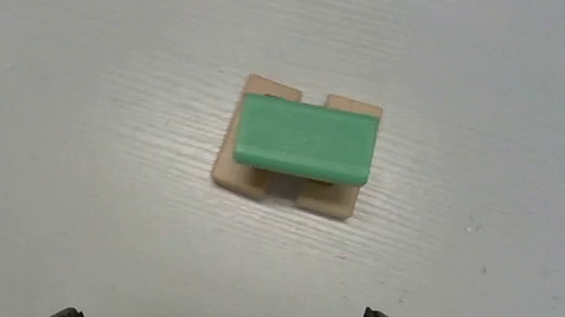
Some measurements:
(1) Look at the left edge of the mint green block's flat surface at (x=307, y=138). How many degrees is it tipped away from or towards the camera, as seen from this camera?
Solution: 4 degrees towards the camera
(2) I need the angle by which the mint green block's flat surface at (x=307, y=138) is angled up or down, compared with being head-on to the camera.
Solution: 14 degrees up
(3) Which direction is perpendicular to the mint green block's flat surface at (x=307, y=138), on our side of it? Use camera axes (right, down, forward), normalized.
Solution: x=0.02, y=-0.21, z=-0.98
